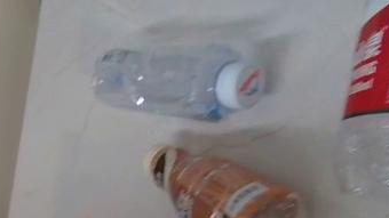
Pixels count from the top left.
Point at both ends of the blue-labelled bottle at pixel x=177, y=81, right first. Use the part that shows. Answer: x=264, y=88 and x=93, y=75
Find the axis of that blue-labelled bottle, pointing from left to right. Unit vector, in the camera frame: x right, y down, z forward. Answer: x=0.72, y=0.11, z=-0.68
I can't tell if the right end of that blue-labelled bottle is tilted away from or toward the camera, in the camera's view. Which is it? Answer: Toward
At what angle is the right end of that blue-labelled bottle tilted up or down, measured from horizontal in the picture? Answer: Down by 4°
